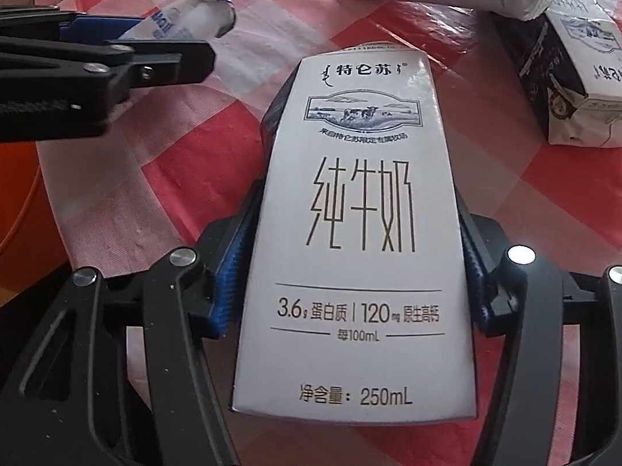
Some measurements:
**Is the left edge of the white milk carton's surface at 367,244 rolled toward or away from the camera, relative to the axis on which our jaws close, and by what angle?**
Toward by 1°.

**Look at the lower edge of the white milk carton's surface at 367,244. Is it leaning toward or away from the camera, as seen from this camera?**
Toward.

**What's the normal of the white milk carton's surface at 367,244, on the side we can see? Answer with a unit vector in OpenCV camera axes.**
[-0.08, -0.45, -0.89]

